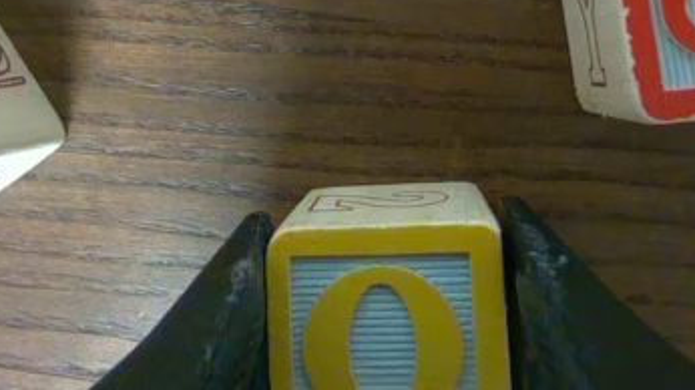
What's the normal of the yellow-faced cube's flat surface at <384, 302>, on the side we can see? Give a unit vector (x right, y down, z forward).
(-0.08, 0.20, -0.98)
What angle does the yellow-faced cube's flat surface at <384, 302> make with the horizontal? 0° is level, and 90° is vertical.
2 deg
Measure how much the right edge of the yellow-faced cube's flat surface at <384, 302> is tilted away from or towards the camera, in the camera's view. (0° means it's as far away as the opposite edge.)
towards the camera by 2 deg
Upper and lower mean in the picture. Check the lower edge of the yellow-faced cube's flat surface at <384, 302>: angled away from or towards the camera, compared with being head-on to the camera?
away from the camera
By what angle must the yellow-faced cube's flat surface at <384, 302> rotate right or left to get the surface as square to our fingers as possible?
turn it right by 3 deg
